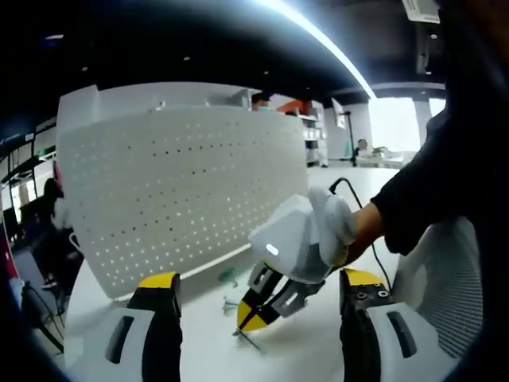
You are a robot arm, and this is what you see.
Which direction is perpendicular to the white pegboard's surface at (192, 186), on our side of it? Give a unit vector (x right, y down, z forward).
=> [0.64, 0.10, -0.76]
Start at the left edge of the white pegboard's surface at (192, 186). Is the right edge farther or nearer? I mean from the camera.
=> farther
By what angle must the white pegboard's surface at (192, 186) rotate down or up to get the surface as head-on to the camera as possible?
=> turn it up by 4 degrees
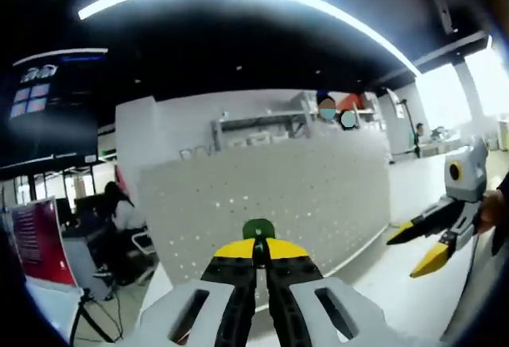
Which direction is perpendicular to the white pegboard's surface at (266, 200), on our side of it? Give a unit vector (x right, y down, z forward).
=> [0.31, -0.03, -0.95]
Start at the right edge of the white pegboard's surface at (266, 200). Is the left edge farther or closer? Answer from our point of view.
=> closer
